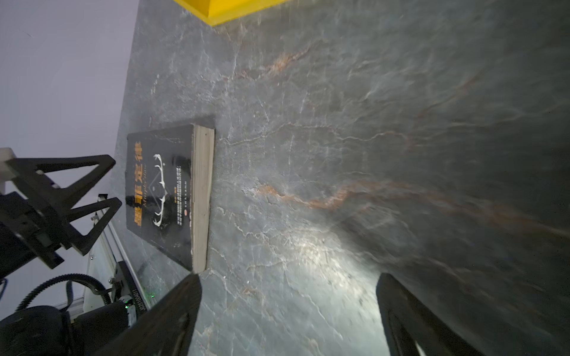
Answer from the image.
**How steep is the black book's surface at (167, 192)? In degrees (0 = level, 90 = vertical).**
4°.

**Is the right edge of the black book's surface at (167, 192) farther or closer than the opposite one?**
Closer.

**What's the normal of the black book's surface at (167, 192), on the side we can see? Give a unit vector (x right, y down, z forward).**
x=-0.61, y=0.04, z=-0.79

